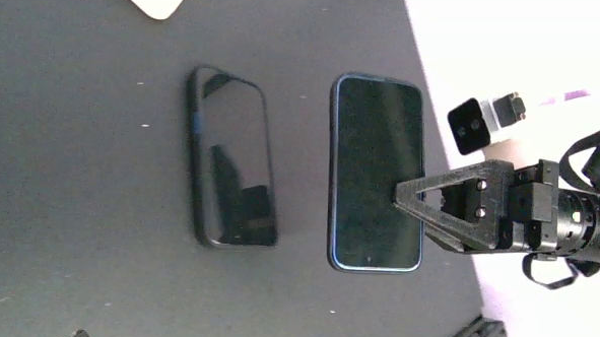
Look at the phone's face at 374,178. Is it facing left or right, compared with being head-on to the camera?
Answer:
right
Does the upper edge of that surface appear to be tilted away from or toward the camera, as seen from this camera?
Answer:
away
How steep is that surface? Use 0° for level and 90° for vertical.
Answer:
31 degrees
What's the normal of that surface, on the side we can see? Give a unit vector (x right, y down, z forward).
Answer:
x=0.32, y=-0.21, z=-0.92
